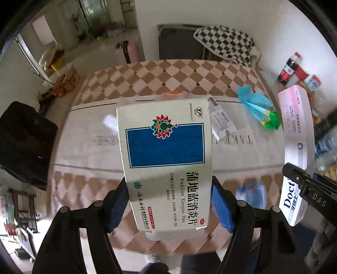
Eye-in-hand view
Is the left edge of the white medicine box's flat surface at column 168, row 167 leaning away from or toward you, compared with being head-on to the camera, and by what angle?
0 degrees.
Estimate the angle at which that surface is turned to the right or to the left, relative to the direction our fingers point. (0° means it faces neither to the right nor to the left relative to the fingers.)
0 degrees.
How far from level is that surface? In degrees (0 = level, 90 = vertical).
29 degrees.
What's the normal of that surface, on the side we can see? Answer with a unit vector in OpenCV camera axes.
[0.00, 0.07, -1.00]
